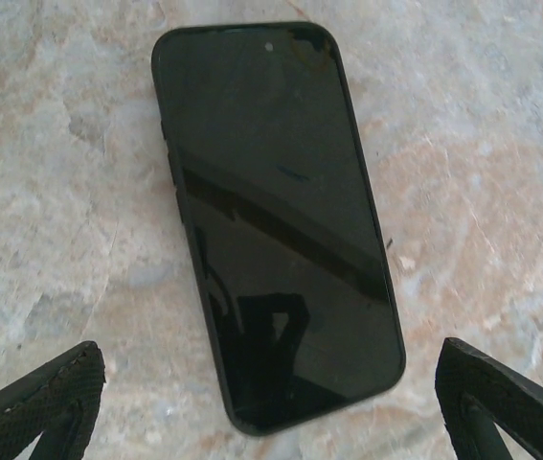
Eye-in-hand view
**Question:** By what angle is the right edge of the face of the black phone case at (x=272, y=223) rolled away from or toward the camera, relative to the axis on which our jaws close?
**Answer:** 18° away

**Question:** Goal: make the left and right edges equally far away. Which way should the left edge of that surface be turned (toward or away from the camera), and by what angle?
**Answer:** Turn it 18° away from the camera

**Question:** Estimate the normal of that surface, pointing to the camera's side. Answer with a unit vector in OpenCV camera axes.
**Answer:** [0.31, -0.07, -0.95]

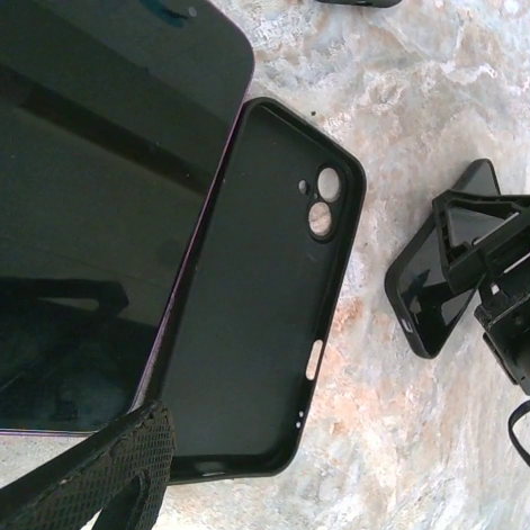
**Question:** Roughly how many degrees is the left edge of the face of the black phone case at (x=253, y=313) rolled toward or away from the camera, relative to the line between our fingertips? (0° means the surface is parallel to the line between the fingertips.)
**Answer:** 52° toward

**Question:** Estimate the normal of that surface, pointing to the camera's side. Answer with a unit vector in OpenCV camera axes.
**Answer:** [0.64, 0.06, -0.77]

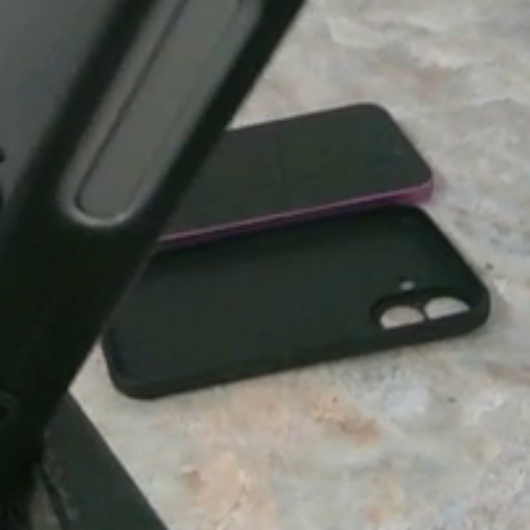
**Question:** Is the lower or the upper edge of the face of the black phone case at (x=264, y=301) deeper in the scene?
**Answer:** Upper

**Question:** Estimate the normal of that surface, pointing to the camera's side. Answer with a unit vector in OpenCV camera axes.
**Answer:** [-0.02, -0.71, -0.70]

